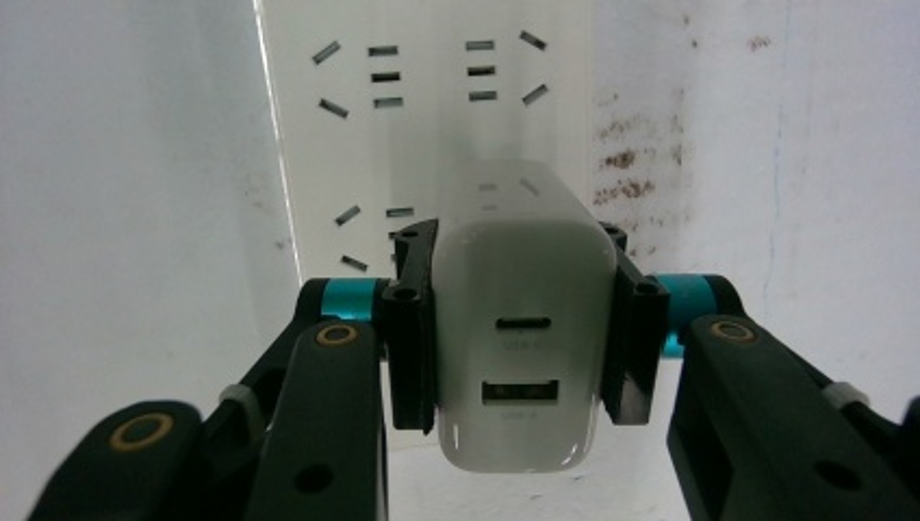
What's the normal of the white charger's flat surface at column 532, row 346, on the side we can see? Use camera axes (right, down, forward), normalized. [0.02, 0.33, -0.94]
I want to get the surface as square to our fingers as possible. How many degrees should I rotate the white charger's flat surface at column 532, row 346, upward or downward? Turn it up by 2 deg.
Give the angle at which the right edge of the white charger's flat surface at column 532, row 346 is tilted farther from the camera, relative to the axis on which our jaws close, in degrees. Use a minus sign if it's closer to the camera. 1
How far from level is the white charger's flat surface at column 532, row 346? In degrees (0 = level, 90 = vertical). 7 deg.
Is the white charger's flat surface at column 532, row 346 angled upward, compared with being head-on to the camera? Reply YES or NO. NO
